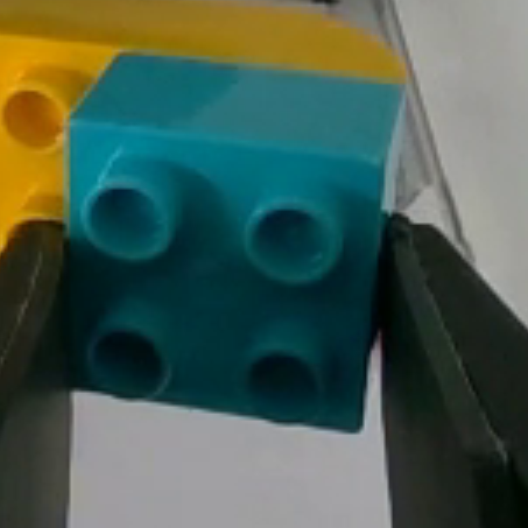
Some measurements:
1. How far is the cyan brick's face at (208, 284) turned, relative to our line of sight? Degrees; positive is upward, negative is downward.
-28
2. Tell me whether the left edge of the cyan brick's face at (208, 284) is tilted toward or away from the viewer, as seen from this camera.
away
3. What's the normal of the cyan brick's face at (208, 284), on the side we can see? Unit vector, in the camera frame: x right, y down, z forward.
(-0.10, 0.45, -0.89)
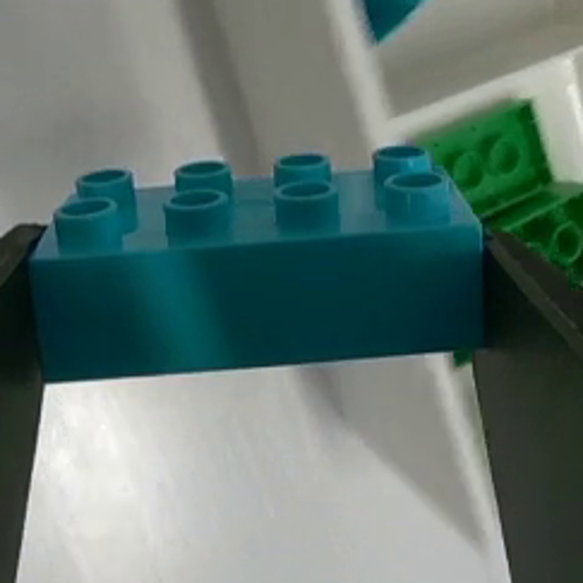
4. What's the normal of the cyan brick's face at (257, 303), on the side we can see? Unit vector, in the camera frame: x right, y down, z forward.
(0.04, 0.36, -0.93)
